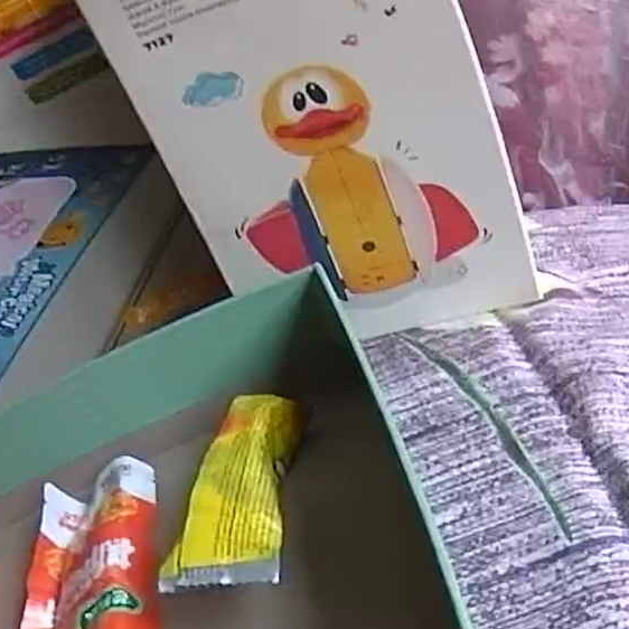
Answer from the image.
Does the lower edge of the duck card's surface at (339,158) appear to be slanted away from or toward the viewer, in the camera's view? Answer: Away.
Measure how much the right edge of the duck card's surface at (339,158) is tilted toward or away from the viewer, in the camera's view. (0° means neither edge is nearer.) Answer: Toward by 1°.
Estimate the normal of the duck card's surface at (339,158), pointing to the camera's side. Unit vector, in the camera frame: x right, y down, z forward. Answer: [-0.04, 0.46, -0.89]
